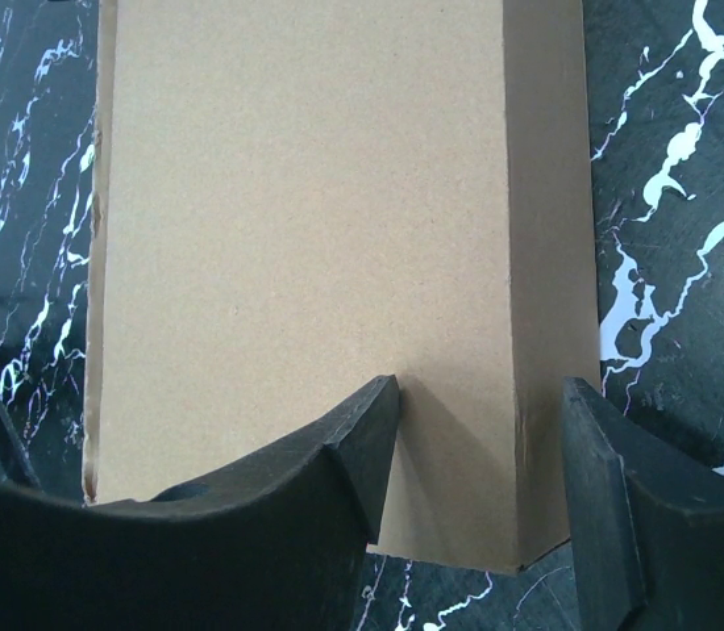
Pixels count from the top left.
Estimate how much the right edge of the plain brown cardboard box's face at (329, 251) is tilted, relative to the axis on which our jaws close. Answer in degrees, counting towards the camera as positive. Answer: 29
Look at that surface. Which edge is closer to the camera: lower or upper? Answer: the lower edge
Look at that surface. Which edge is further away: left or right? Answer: the left edge
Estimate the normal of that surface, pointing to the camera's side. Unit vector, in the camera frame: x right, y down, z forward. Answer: [-0.68, -0.09, -0.73]
